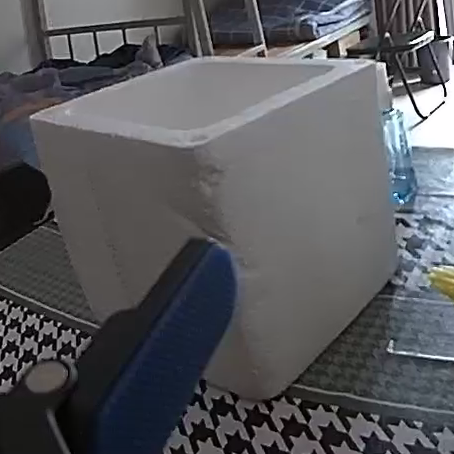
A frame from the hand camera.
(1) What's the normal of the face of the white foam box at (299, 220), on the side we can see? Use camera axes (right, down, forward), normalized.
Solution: (0.71, 0.16, -0.69)
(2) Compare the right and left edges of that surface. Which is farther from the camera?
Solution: the right edge
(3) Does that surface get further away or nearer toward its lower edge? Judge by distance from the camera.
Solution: further away
